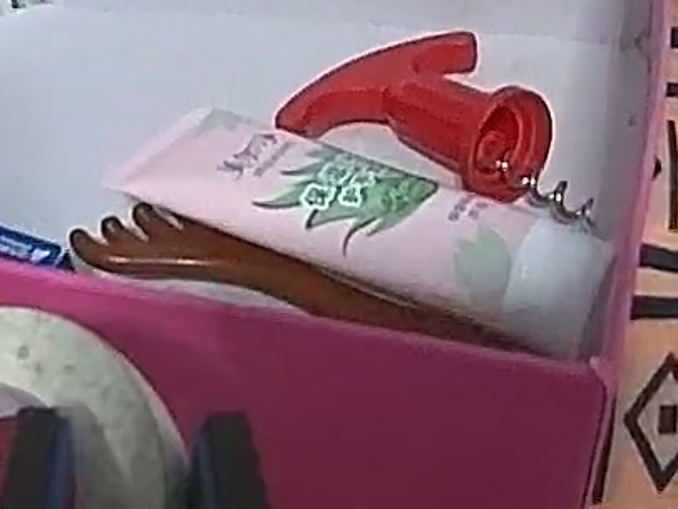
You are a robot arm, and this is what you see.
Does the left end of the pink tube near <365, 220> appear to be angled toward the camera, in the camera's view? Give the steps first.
Ends: left <125, 136>; right <603, 306>
Axis, right to left (right, down, forward): x=-0.84, y=-0.32, z=0.45
Result: No.
